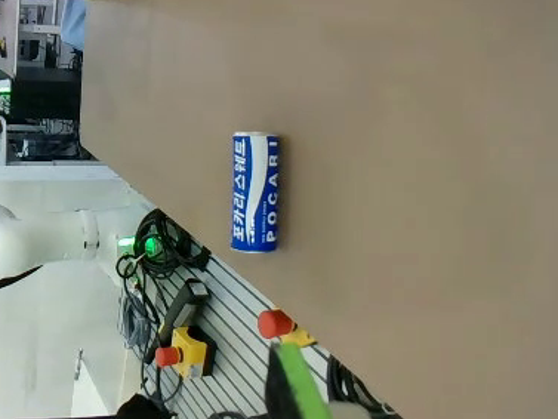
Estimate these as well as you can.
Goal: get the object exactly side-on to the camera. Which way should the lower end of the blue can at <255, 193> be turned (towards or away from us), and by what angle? turn it towards us by 4°
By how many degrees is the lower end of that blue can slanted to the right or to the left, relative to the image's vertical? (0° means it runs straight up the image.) left by 1°
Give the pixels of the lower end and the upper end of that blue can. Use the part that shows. <254, 252> and <255, 134>
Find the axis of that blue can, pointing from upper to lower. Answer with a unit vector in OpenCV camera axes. [-0.02, 0.99, 0.10]
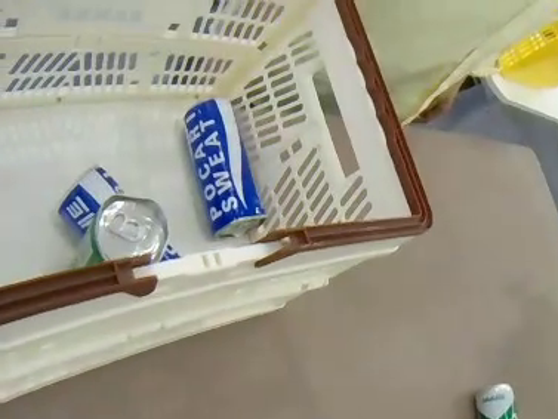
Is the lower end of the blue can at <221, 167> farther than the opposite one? no
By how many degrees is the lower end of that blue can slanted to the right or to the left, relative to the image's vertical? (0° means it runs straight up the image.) right by 17°
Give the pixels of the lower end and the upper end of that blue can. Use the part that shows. <241, 232> and <202, 101>
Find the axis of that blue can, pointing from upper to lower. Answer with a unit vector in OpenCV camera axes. [0.33, 0.91, -0.25]
